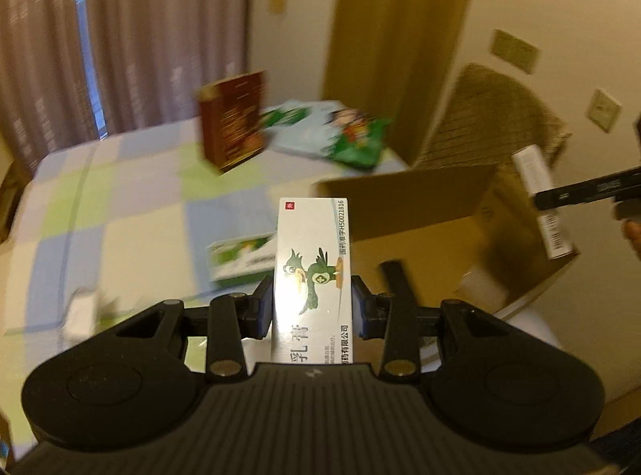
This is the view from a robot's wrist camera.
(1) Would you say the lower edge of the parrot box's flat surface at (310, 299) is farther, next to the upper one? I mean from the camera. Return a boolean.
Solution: false
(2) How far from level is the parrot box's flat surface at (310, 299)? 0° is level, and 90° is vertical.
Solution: 15°
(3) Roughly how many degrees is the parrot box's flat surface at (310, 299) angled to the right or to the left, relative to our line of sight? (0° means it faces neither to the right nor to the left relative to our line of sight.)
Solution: right by 1°
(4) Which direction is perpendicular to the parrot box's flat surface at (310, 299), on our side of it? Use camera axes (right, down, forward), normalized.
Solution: [0.05, -0.40, -0.91]
